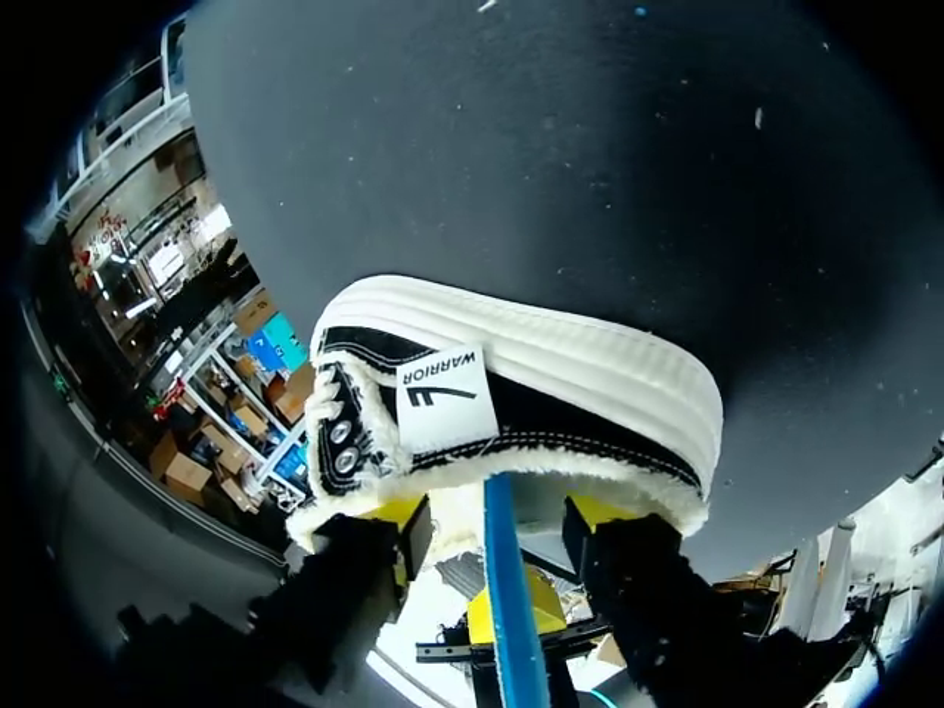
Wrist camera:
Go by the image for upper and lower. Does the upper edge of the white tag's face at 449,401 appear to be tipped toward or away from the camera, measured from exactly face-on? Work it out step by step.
Normal (right, down, forward): (-0.39, -0.46, -0.79)
Result: away from the camera
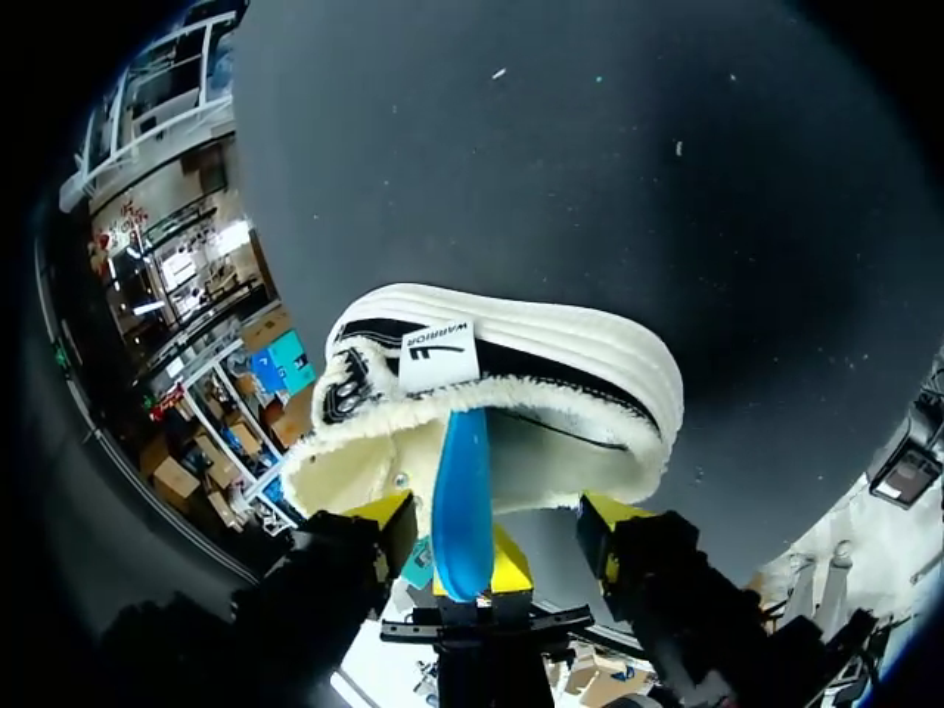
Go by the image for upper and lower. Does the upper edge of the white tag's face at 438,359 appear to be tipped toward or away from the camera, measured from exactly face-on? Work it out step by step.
Normal (right, down, forward): (-0.31, -0.58, -0.75)
Result: away from the camera
